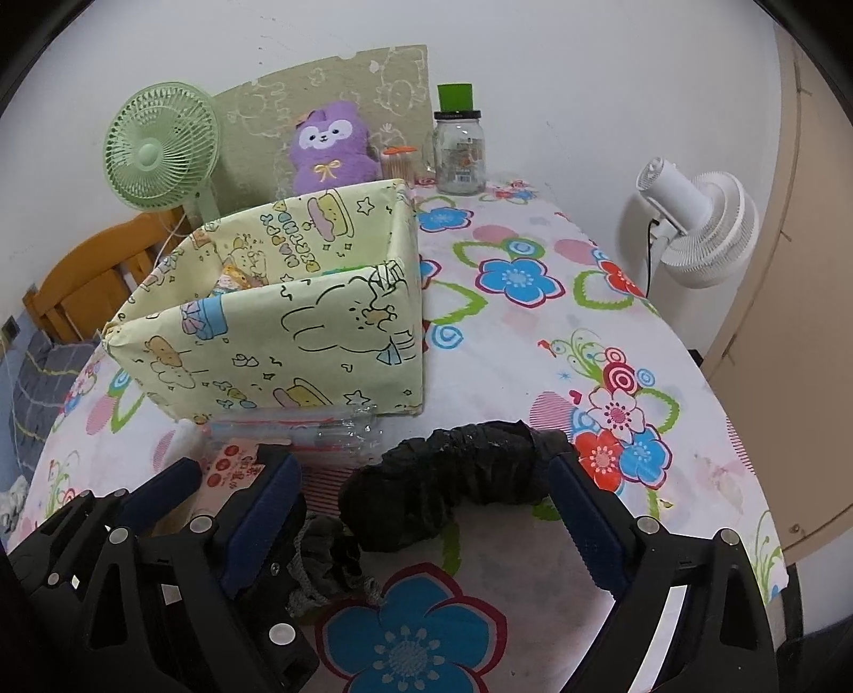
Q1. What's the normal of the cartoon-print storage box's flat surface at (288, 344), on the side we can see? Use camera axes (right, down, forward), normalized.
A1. x=0.07, y=0.68, z=-0.73

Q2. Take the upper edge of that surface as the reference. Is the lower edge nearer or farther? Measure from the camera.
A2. Farther

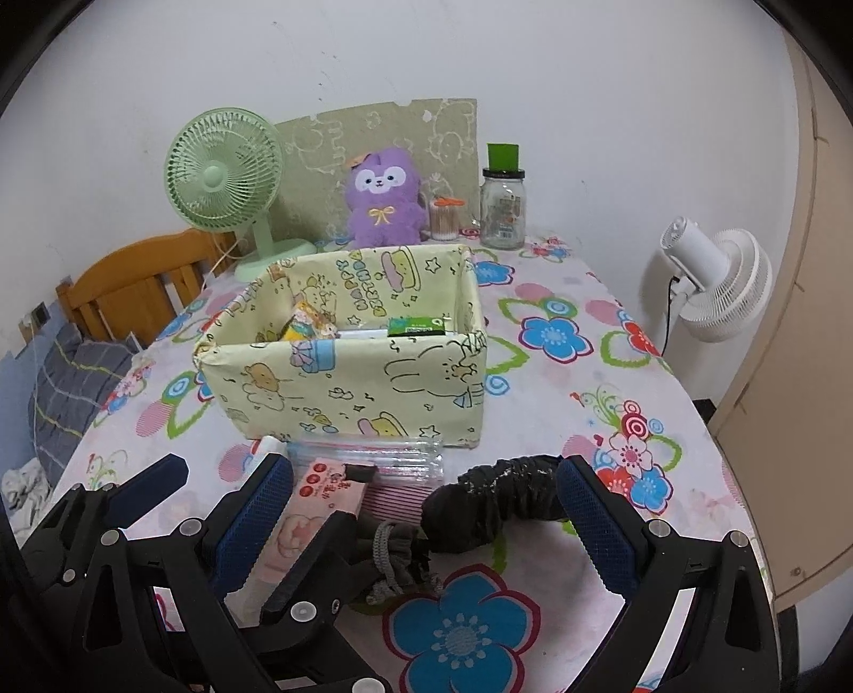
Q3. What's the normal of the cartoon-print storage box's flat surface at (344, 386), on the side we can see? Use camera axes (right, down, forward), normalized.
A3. x=-0.02, y=0.60, z=-0.80

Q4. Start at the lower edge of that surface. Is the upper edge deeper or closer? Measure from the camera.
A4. Closer

